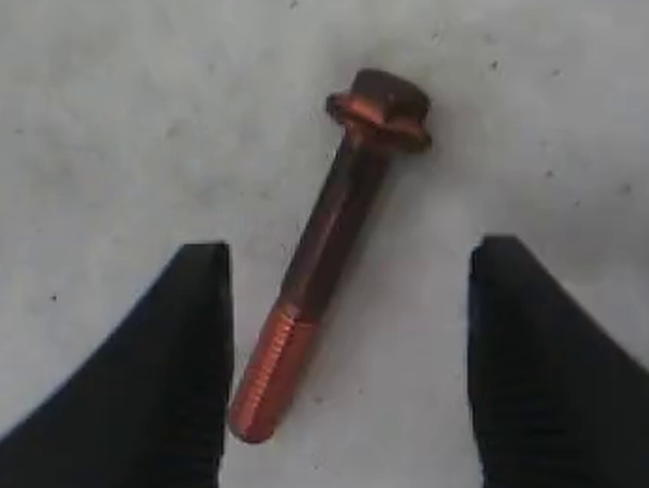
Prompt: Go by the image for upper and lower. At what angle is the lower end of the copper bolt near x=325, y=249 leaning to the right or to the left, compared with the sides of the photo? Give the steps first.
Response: Ends: lower x=246, y=441; upper x=396, y=77
Result: 22° left

